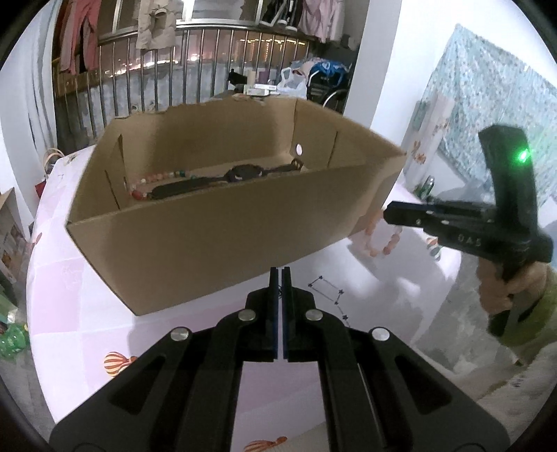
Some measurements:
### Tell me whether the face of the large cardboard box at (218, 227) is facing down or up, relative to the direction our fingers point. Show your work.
Normal (right, down, forward): x=0.48, y=0.69, z=-0.54
Fingers: x=0.00, y=-0.28, z=0.96
Result: Down

